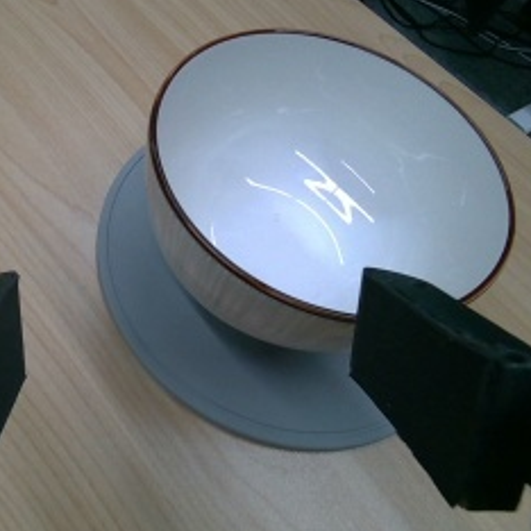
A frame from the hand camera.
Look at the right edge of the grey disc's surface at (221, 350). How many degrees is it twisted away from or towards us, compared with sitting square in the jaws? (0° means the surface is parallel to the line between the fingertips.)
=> 8° away from us
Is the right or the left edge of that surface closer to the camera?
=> The left edge
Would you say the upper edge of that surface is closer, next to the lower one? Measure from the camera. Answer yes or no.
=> No
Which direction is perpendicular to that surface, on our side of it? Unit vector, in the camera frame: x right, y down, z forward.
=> x=0.35, y=-0.47, z=-0.81
